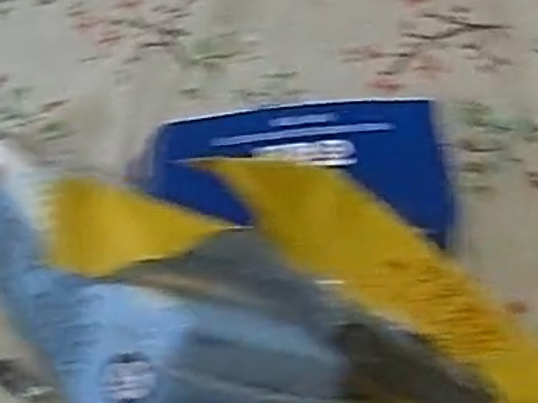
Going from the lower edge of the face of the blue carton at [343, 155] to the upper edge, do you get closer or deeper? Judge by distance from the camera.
deeper
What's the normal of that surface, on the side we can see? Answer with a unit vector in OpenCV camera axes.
(-0.14, -0.59, -0.80)
